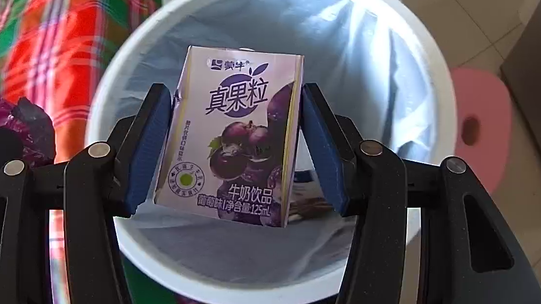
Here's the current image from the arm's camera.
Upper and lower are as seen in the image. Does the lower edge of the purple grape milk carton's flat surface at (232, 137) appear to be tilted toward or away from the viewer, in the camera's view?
toward the viewer
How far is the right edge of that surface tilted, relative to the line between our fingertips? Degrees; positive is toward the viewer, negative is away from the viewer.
8
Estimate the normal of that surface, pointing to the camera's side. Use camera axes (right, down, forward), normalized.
[-0.02, -0.11, -0.99]
